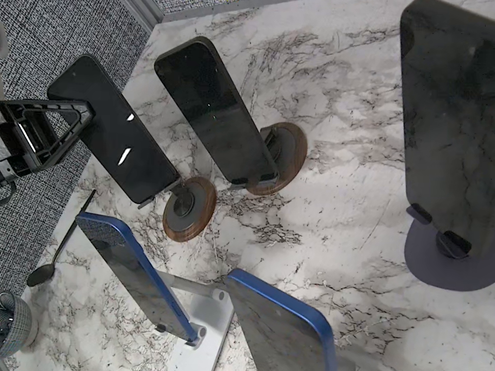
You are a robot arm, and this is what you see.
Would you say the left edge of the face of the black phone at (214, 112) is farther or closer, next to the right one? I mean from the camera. farther
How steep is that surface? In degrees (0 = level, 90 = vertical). 77 degrees
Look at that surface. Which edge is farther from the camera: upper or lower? the lower edge
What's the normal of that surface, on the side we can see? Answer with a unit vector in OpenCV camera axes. [-0.36, 0.72, -0.60]
